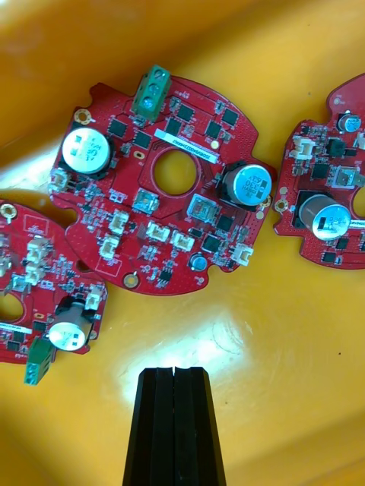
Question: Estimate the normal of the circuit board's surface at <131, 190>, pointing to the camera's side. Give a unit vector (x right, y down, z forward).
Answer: x=0.16, y=0.19, z=-0.97

